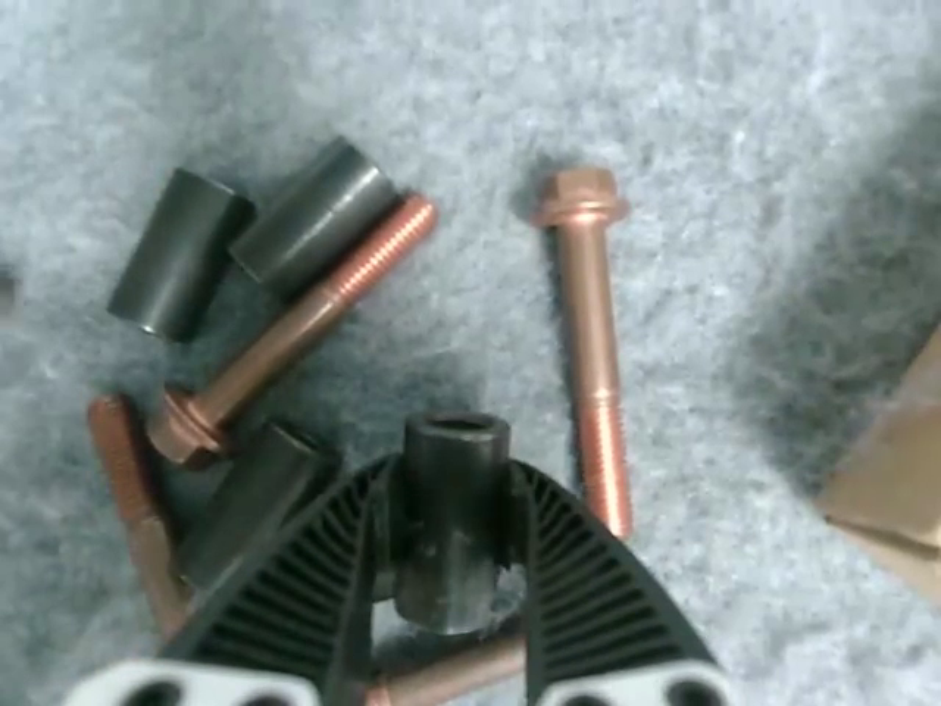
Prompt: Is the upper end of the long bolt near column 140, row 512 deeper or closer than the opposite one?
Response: deeper

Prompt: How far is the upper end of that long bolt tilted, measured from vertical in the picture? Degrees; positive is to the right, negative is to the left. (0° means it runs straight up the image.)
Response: -17

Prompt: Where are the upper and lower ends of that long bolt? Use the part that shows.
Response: column 104, row 395 and column 176, row 633

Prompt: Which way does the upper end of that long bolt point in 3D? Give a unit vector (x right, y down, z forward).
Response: (-0.38, -0.90, 0.19)

